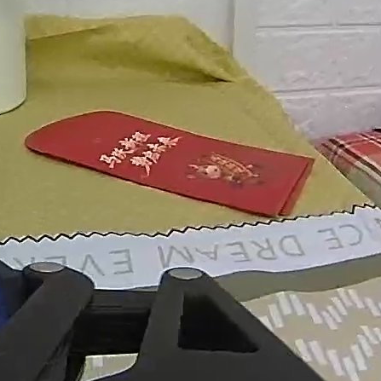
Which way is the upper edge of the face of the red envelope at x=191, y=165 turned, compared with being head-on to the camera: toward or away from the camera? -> away
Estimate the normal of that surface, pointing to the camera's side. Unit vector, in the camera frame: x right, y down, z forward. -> [0.10, -0.89, -0.45]
